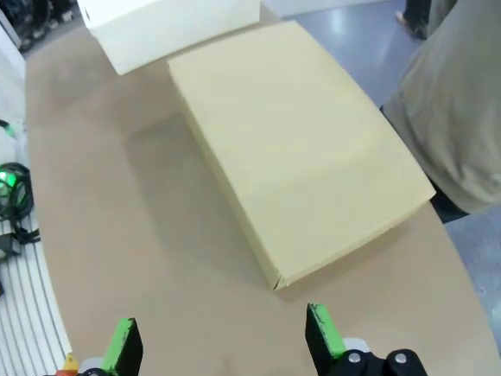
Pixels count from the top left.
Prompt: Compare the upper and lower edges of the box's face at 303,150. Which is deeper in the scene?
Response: upper

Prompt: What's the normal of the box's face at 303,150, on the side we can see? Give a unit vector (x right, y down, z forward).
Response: [-0.01, -0.41, -0.91]

